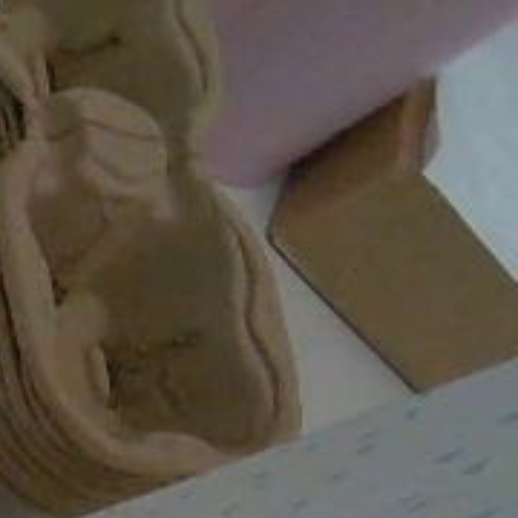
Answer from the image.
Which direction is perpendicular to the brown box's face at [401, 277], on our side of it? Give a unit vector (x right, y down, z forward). (-0.22, 0.57, -0.79)
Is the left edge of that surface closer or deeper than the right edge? deeper
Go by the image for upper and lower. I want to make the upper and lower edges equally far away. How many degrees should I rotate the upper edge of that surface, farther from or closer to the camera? turn it 36 deg farther from the camera
